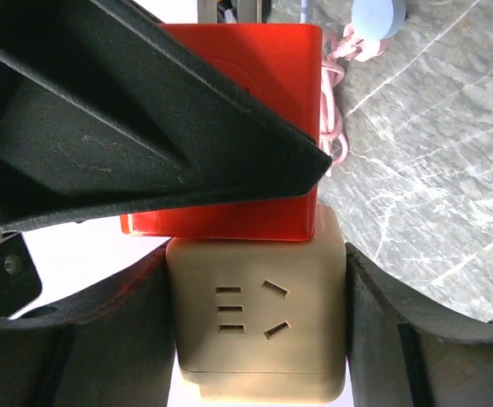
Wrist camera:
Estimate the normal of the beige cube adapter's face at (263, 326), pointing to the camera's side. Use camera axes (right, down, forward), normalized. (-0.17, 0.21, -0.96)
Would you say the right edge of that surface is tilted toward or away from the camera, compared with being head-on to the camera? toward the camera
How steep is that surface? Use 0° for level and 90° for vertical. 65 degrees
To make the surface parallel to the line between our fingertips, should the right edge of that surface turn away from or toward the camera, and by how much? turn it away from the camera by 4 degrees
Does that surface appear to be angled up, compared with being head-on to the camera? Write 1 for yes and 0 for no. 0
